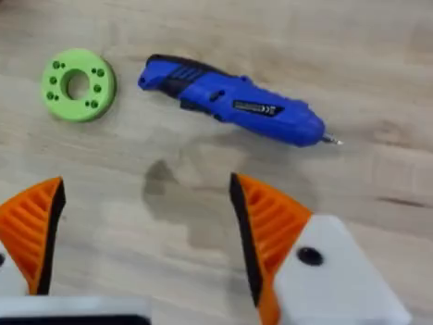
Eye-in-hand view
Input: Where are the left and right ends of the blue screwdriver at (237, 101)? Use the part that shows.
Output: (144, 63) and (340, 143)
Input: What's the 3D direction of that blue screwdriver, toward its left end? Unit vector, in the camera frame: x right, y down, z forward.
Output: (-0.91, -0.42, -0.01)
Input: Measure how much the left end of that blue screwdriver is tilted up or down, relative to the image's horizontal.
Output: 22° up
